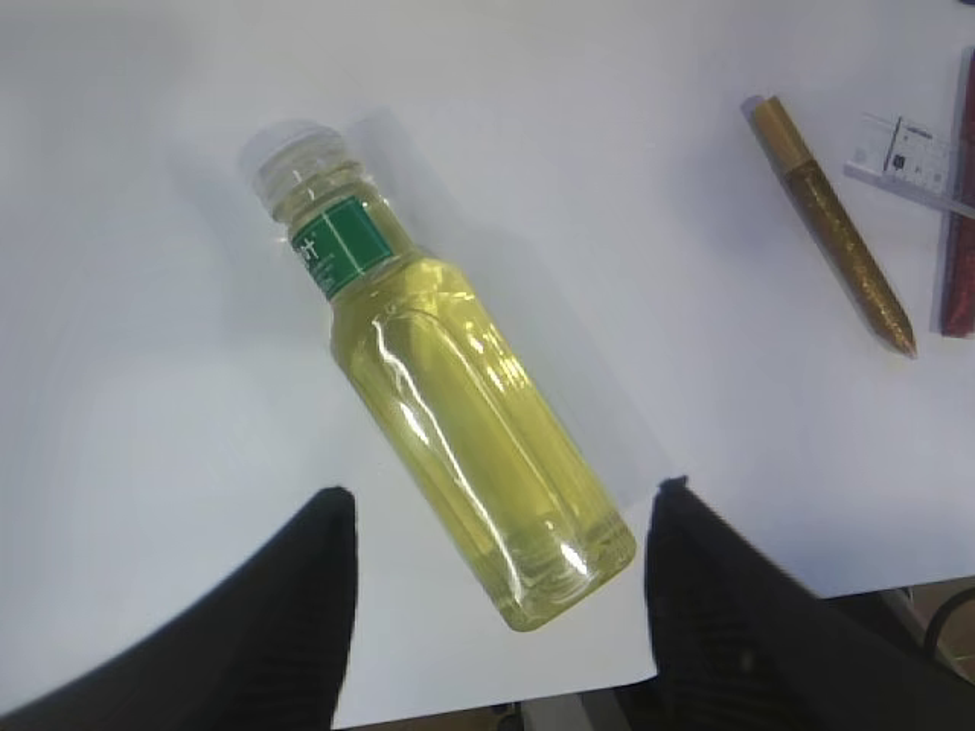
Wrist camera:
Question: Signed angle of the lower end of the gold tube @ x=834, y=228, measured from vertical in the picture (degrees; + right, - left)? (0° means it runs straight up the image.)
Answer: 30

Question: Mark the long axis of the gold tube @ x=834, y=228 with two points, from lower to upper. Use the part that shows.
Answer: x=910, y=358 and x=761, y=103

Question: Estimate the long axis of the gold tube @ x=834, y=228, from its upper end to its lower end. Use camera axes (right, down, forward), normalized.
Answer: [0.52, 0.85, 0.06]

